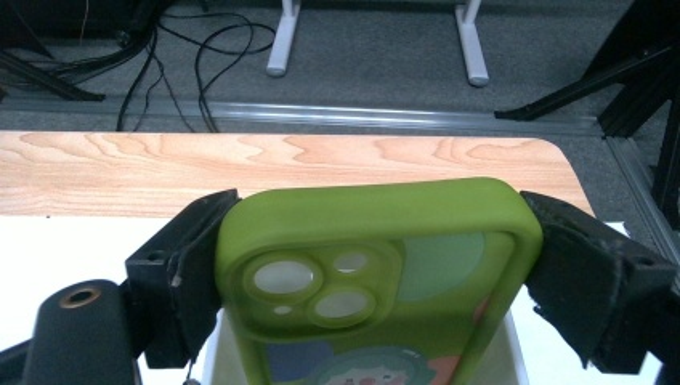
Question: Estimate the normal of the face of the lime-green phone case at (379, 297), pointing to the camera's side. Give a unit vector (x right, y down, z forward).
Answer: (0.11, 0.55, -0.83)

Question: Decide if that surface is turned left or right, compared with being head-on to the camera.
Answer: Right.

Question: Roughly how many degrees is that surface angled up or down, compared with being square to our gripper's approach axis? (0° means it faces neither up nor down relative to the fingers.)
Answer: Down by 15°.

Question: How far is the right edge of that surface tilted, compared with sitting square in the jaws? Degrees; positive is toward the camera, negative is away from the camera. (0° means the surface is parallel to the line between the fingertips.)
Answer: -6

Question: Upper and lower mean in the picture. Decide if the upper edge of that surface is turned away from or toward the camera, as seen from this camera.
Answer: Toward the camera.

